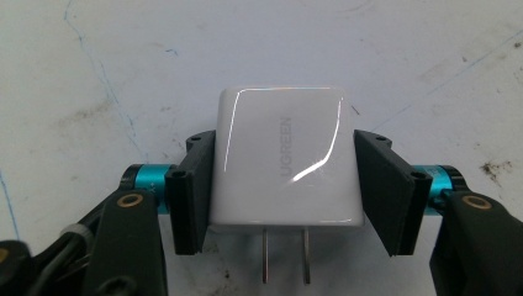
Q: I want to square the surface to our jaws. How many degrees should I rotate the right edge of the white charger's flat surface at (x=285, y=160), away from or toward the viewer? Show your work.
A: Normal (right, down, forward): x=-0.02, y=-0.35, z=-0.94
Line between the fingertips: x=1.00, y=0.00, z=0.00
Result: turn it away from the viewer by 1°
